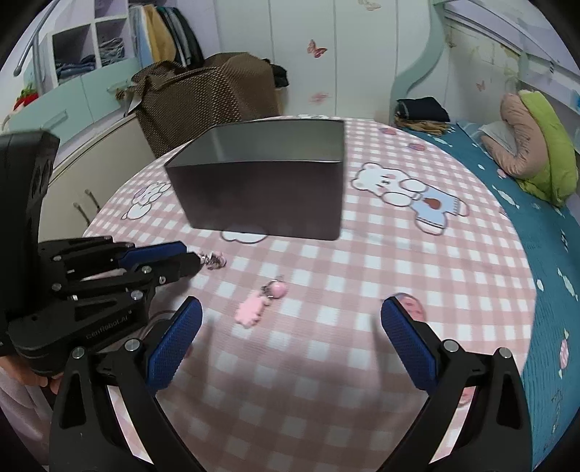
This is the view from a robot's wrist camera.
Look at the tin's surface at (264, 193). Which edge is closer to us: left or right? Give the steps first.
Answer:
Normal (right, down, forward): [-0.20, 0.71, -0.67]
Result: right
